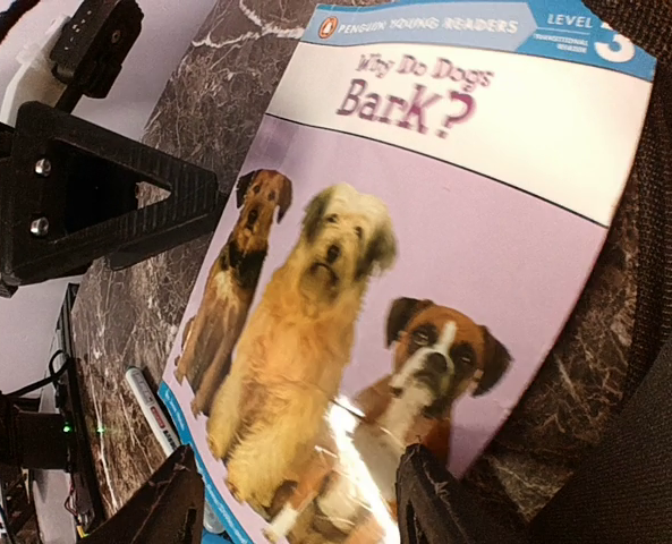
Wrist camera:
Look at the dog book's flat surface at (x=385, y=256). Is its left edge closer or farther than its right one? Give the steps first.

Normal (right, down, forward): [-0.62, -0.17, -0.77]
Result: farther

